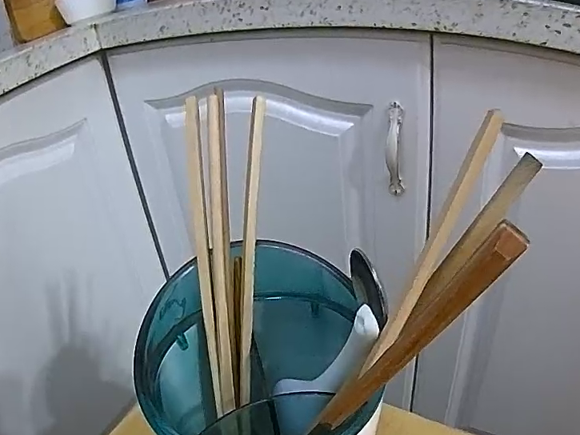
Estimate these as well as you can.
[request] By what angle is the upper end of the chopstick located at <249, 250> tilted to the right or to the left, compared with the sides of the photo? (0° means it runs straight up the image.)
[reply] 3 degrees right
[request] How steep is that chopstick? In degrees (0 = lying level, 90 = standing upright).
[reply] 58 degrees
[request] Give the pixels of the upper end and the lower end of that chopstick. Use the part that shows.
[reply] <258, 95> and <242, 406>
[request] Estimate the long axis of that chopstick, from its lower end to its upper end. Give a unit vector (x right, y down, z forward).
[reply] x=0.06, y=-1.00, z=0.03
